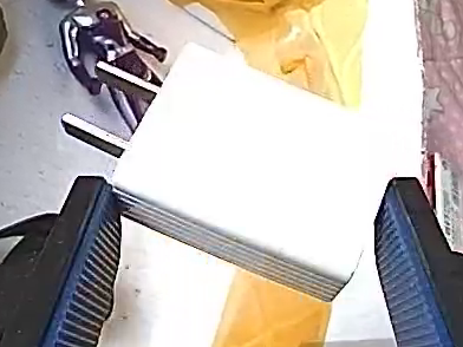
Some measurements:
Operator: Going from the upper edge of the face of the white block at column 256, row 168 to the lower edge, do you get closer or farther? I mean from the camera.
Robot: Closer
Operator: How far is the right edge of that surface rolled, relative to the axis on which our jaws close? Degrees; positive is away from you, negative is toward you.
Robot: 4
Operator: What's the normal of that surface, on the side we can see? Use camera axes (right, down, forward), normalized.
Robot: [0.07, -0.33, -0.94]
